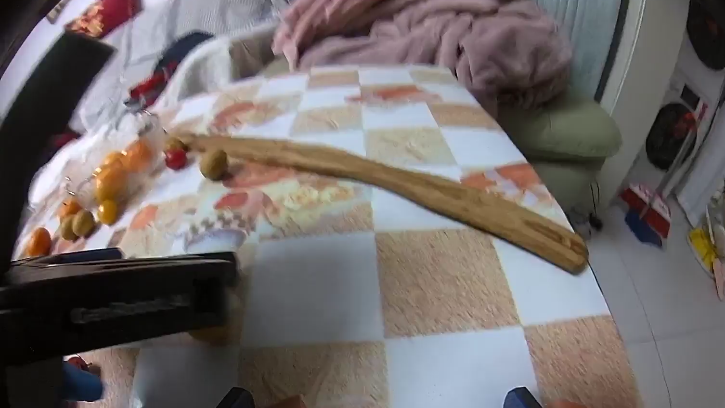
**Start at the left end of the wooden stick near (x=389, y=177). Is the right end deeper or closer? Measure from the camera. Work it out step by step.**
Ends: right (x=588, y=260); left (x=178, y=140)
Axis, left to right (right, down, forward): [0.87, 0.29, -0.40]
Result: Closer.

